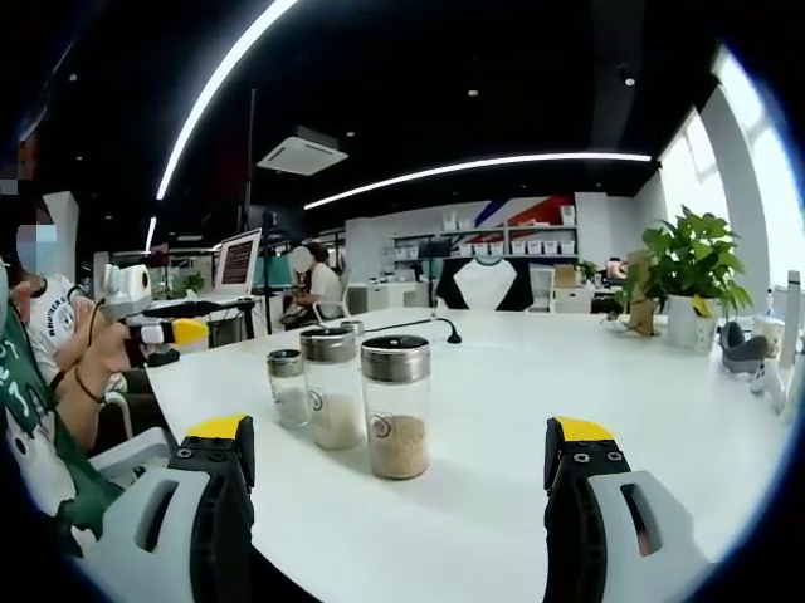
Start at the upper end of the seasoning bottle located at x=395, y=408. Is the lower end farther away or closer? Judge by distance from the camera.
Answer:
Farther away.
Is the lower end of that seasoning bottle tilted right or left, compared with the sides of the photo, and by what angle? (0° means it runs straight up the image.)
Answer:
2 deg right.
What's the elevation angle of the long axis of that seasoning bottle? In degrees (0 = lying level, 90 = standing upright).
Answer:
89 deg.
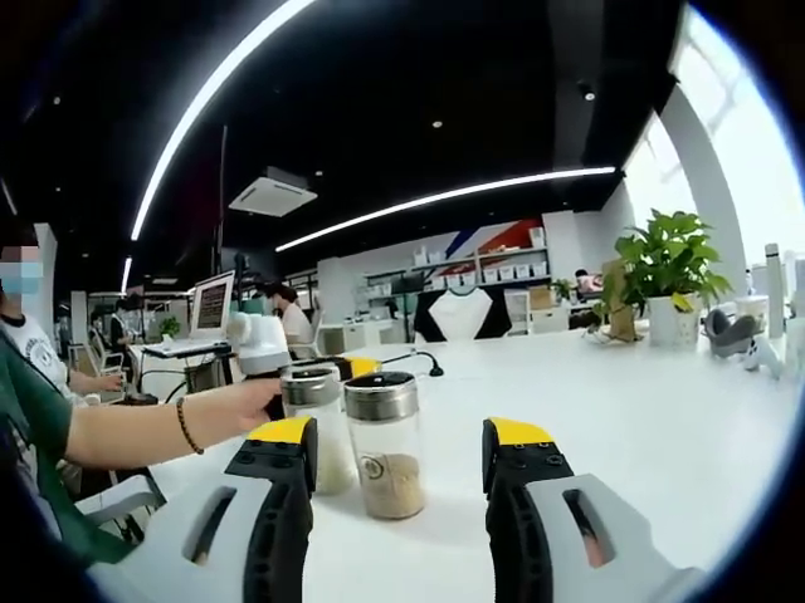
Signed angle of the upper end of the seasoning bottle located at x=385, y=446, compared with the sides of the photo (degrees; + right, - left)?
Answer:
-7
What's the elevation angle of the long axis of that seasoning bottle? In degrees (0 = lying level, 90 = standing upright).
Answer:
89 deg.
